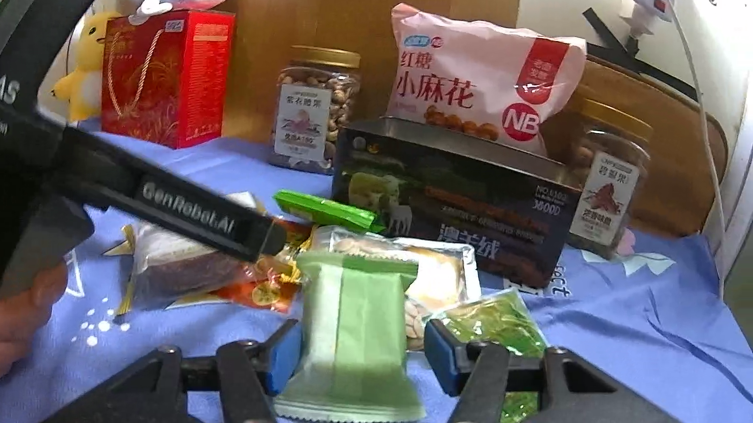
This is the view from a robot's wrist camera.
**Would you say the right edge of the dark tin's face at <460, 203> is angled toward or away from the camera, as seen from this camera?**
Toward.

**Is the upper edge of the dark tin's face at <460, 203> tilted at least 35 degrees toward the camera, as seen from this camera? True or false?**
False.

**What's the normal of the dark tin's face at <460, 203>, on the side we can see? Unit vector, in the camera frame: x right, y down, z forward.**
(-0.38, 0.29, -0.88)

